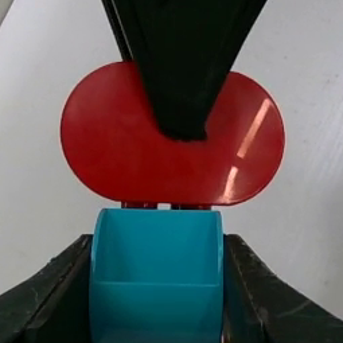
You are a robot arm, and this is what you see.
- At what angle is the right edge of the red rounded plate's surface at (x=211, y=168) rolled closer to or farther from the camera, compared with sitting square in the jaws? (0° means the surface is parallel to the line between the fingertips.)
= Closer to the camera by 2°.
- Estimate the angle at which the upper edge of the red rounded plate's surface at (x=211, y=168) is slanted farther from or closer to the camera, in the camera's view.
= Farther from the camera by 1°.
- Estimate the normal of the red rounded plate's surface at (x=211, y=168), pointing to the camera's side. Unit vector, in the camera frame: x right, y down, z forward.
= (-0.05, 0.00, -1.00)
